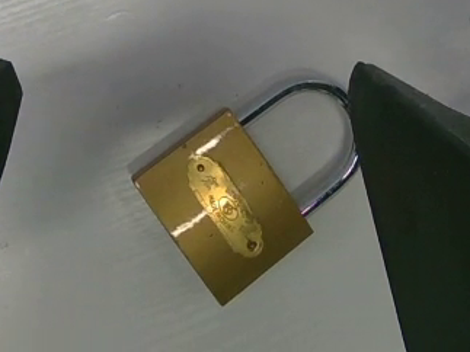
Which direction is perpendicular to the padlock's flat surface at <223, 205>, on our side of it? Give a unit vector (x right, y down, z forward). [0.26, 0.22, -0.94]
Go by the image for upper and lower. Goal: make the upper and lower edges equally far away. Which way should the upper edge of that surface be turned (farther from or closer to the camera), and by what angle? turn it 16° farther from the camera
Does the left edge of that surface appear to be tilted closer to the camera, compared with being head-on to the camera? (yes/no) yes
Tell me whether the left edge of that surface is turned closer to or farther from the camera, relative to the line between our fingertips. closer
